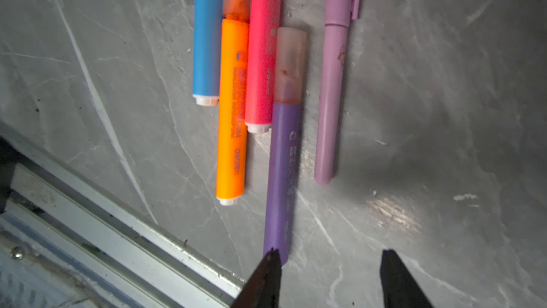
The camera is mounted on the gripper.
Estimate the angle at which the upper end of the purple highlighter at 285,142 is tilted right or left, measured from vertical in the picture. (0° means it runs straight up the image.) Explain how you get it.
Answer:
Ends: upper 295,28; lower 275,264
Result: right by 5°
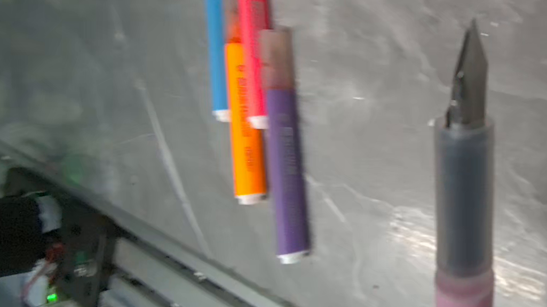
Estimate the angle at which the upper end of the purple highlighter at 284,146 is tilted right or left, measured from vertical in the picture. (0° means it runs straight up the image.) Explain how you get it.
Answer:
Ends: upper 274,27; lower 295,263
Result: left by 5°
